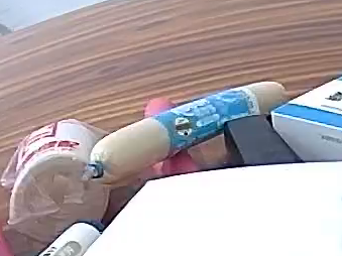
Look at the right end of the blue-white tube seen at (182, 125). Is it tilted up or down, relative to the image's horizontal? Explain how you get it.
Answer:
Ends: right (283, 84); left (85, 173)
Result: Up
